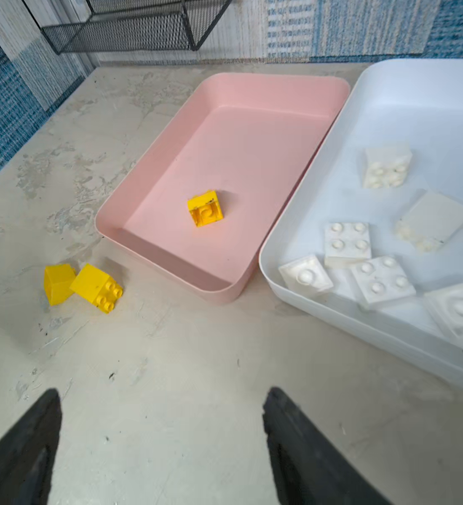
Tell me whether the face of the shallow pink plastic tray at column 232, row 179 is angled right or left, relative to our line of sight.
left
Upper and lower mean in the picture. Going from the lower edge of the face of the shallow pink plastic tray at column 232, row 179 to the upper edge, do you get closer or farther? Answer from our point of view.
farther
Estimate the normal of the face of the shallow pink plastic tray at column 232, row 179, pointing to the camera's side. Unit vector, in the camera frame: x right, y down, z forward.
x=-0.15, y=-0.52, z=-0.84
